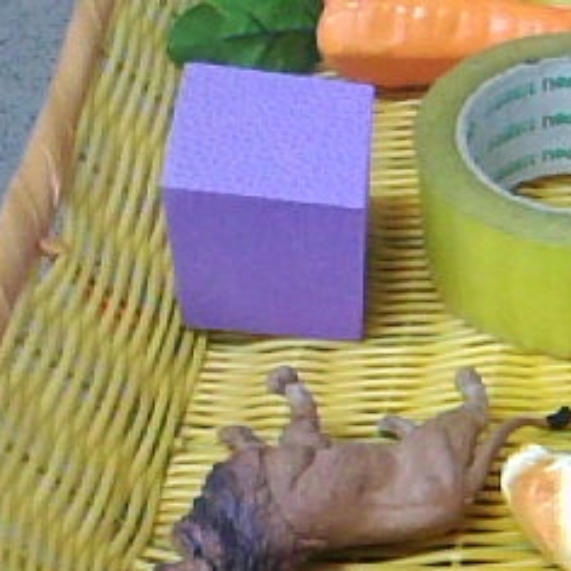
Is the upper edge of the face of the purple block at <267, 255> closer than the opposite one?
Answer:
Yes.
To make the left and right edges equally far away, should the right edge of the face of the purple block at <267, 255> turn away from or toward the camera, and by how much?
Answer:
Turn it away from the camera by 7 degrees.
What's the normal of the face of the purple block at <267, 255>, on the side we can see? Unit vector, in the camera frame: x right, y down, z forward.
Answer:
[-0.08, 0.68, -0.72]
